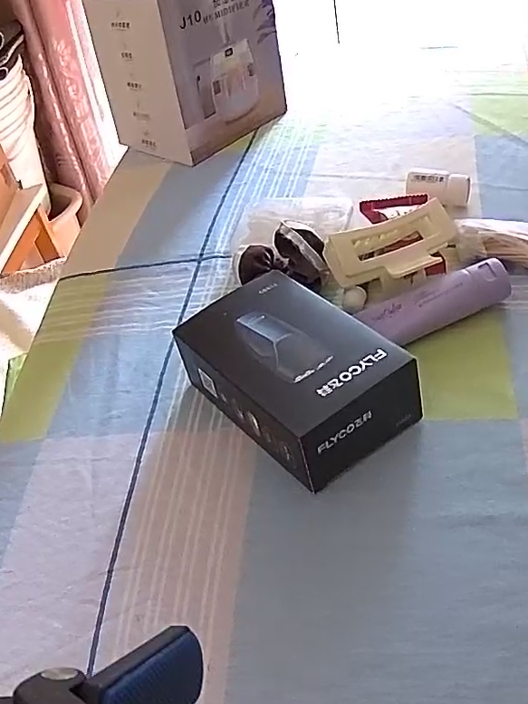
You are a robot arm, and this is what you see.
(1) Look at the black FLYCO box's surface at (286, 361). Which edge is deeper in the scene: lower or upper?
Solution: upper
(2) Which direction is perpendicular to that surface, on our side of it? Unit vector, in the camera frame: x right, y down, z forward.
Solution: x=-0.19, y=-0.74, z=-0.65
